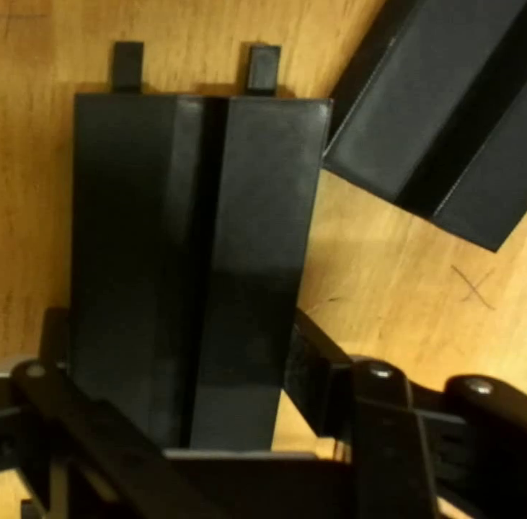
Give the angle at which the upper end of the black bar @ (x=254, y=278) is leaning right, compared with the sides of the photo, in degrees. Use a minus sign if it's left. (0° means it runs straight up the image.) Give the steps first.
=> Ends: upper (x=279, y=97); lower (x=230, y=456)
Result: 8
